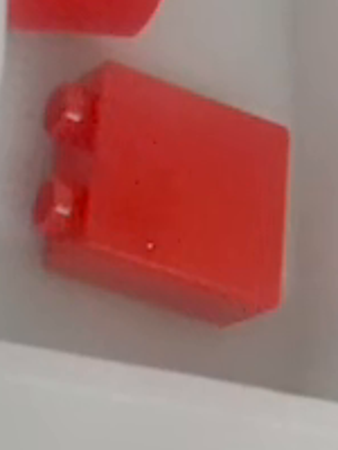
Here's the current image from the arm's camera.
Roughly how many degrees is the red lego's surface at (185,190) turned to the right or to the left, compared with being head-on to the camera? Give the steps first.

Normal (right, down, forward): x=0.52, y=-0.23, z=-0.82
Result: 33° to the right.

